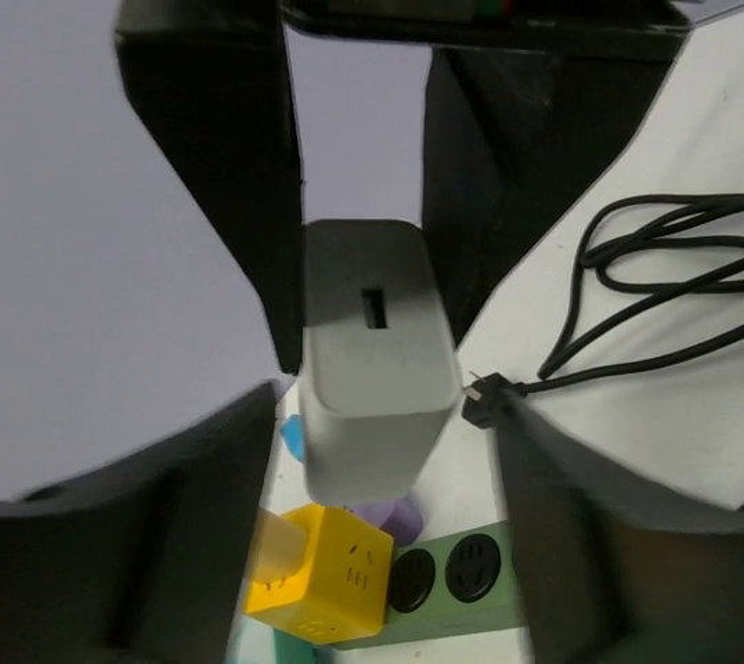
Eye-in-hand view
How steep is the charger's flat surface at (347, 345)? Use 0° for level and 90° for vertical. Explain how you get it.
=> Normal (right, down, forward): x=0.10, y=-0.57, z=-0.81
Up: x=-0.69, y=-0.59, z=-0.42
Result: 53 degrees.
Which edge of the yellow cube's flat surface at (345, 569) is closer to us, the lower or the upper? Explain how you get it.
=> Normal (right, down, forward): x=0.69, y=-0.42, z=-0.59
Result: Lower.
